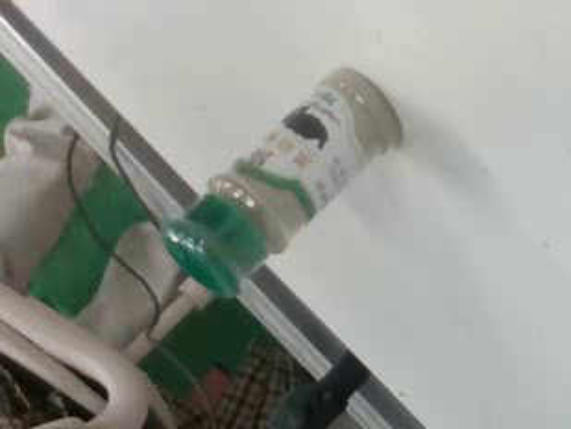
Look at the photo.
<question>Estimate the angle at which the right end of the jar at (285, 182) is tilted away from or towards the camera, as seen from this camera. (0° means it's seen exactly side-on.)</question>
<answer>24 deg away from the camera</answer>
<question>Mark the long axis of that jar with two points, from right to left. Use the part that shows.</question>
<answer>(381, 92) and (188, 273)</answer>
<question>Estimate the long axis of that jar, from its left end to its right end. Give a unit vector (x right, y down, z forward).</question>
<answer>[0.66, -0.64, 0.39]</answer>
